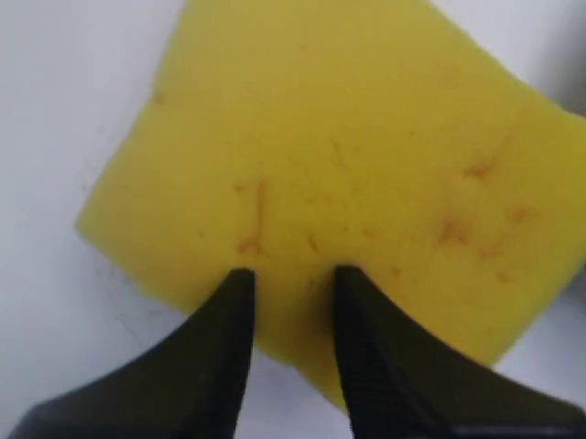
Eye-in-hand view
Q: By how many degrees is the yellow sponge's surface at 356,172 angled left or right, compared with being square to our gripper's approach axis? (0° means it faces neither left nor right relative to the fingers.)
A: left by 1°
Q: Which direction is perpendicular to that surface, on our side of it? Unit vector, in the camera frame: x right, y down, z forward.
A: (-0.01, 0.22, -0.98)
